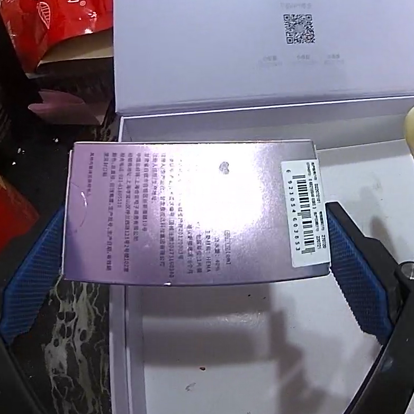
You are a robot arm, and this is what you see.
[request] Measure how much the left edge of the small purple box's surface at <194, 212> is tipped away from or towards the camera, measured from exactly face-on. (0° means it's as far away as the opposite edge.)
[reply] Towards the camera by 1°.
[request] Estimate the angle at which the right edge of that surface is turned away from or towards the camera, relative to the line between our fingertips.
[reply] 0°.
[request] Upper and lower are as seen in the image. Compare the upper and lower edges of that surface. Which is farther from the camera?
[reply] The upper edge.
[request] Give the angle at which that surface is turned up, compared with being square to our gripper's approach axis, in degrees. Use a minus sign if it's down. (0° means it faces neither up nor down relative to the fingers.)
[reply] 43
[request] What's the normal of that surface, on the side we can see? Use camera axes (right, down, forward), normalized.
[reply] (0.05, -0.19, -0.98)
